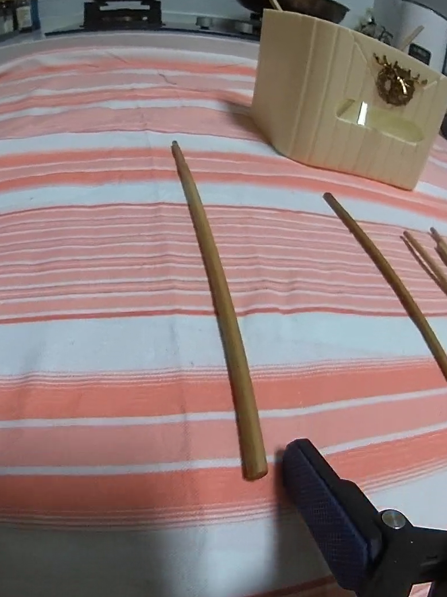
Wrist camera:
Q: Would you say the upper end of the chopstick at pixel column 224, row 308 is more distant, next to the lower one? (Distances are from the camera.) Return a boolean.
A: True
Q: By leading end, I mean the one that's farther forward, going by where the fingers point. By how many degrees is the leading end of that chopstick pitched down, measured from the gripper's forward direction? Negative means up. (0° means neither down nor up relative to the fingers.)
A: -40
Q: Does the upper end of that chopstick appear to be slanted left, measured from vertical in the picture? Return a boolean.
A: True
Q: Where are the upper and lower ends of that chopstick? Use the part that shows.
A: column 174, row 141 and column 258, row 479
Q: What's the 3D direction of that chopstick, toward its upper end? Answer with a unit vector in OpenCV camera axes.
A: [-0.19, -0.74, 0.64]
